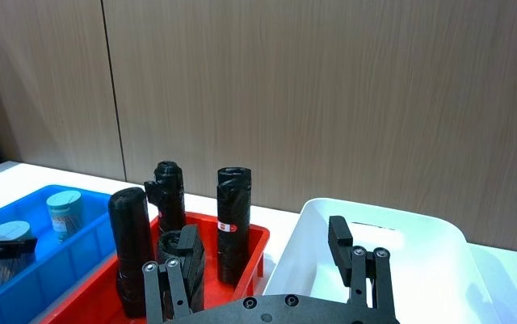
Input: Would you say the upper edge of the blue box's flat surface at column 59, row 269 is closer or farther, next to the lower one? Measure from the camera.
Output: closer
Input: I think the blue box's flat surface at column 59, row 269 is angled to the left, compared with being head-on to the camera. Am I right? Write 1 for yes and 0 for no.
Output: 0
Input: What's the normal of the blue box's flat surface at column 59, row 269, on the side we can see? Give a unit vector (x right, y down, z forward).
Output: (0.95, 0.16, -0.27)
